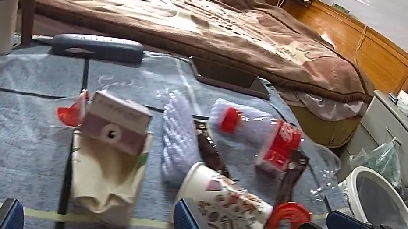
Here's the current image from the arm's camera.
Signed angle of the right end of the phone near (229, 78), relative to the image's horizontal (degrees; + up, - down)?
-18

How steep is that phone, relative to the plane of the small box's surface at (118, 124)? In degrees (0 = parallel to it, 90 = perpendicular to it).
4 degrees.

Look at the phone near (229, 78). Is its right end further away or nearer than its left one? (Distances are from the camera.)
Further away.

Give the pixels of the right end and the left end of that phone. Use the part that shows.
(270, 92) and (187, 65)

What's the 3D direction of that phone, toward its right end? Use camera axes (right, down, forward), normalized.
x=0.91, y=0.23, z=0.34

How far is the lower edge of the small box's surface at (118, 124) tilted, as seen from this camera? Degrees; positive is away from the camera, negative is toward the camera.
6

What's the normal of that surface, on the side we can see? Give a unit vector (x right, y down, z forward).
x=0.26, y=0.08, z=-0.96

